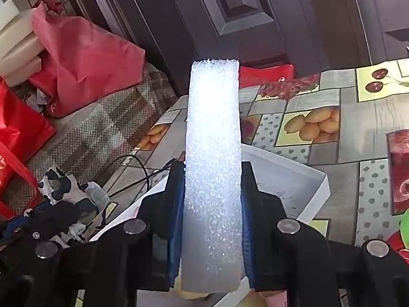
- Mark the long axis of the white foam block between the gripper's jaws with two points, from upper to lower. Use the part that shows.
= (212, 60) and (211, 292)
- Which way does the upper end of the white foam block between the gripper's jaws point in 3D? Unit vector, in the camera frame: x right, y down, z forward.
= [0.02, -0.94, 0.34]
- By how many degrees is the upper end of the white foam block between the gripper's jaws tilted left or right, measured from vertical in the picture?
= 0°
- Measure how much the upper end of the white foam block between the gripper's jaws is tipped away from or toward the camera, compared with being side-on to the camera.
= Away from the camera by 18°
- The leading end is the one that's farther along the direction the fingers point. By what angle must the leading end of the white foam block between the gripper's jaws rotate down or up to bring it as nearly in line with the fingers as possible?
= Turn it down by 44°
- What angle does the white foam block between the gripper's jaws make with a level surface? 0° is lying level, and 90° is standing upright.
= 29°
